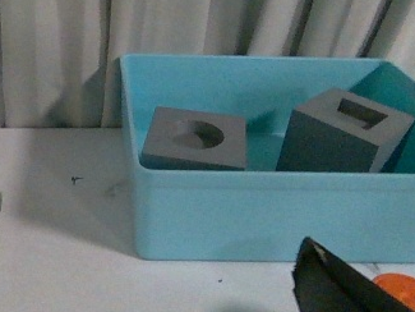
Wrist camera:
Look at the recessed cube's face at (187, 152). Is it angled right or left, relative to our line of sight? Right
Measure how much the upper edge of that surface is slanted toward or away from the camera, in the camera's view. Away from the camera by 56°
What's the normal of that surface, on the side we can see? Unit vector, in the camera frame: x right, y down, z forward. (0.13, -0.82, -0.55)
